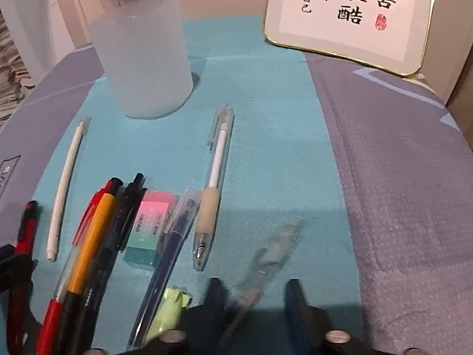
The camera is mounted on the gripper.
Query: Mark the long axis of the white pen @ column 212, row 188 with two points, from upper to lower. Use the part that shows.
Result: column 227, row 106 and column 200, row 270
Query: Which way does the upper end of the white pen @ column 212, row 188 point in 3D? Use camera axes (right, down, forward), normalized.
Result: x=0.08, y=-0.77, z=0.63
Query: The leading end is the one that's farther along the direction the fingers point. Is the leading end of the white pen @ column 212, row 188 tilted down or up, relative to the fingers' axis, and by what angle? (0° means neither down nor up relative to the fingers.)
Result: 45° up
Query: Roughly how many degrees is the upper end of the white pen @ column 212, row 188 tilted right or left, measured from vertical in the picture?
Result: 10° right
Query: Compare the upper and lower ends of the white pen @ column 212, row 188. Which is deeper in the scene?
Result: upper
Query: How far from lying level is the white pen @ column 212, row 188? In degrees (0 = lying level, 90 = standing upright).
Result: 1°
